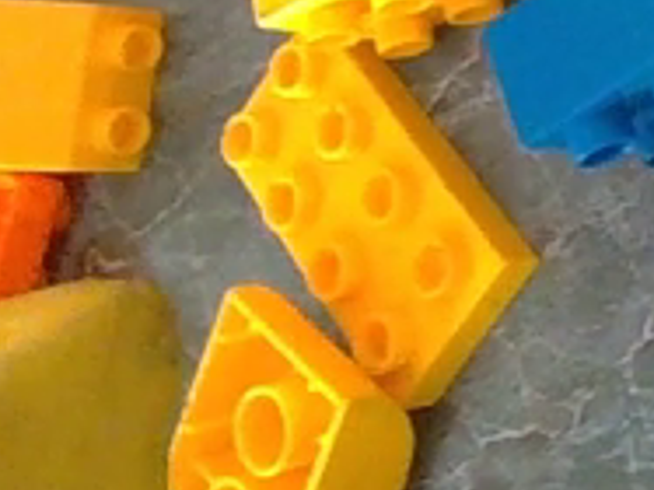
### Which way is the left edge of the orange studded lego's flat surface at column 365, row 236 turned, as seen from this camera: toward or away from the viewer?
away

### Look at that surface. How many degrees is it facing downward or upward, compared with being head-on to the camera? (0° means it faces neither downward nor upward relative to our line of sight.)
1 degree up

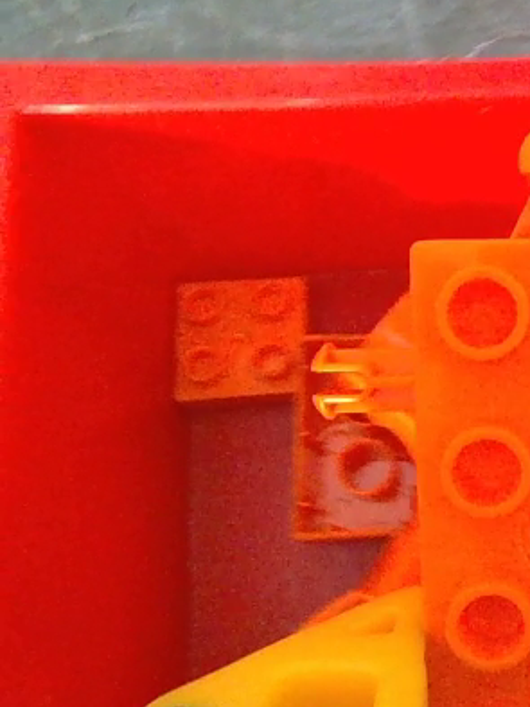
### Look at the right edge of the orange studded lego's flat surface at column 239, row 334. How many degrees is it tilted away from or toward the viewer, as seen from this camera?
14 degrees toward

